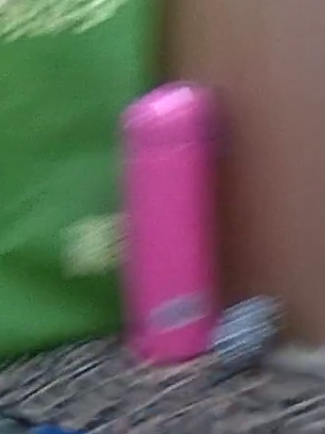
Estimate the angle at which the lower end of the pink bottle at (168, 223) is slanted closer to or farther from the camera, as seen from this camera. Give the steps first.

Ends: lower (170, 362); upper (178, 84)
Axis, upper to lower (right, down, forward): [0.00, 0.99, 0.10]
Result: 7 degrees farther

